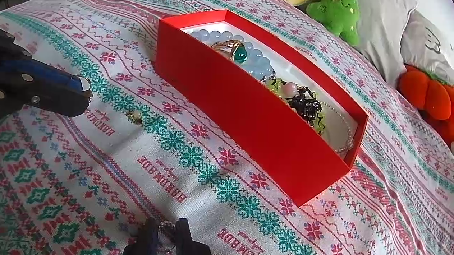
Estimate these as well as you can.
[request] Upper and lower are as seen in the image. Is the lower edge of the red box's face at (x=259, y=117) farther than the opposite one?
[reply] Yep.
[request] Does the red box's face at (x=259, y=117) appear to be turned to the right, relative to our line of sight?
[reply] Nope.
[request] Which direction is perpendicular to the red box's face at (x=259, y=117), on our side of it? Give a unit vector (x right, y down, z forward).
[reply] x=-0.63, y=0.40, z=-0.67
